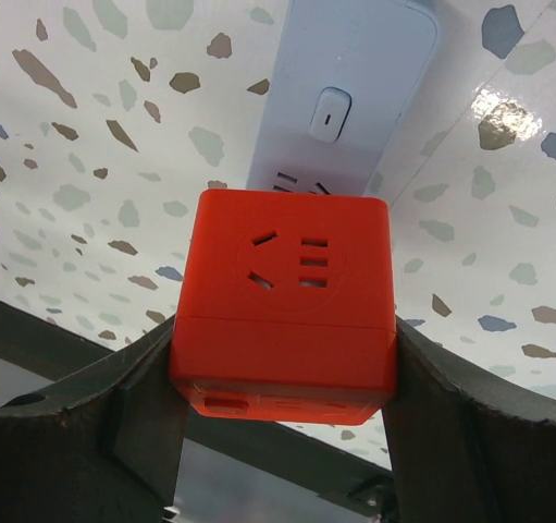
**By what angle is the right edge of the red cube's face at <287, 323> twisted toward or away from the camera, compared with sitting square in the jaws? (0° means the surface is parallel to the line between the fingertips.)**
Away by 2°

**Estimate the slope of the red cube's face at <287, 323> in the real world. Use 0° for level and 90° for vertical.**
71°

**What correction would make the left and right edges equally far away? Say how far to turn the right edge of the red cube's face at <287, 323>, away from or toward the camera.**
Turn it toward the camera by 2°

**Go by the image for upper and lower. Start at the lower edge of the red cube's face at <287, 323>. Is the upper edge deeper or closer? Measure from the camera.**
Deeper

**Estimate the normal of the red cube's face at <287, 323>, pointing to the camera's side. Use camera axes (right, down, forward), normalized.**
x=0.01, y=-0.43, z=-0.90

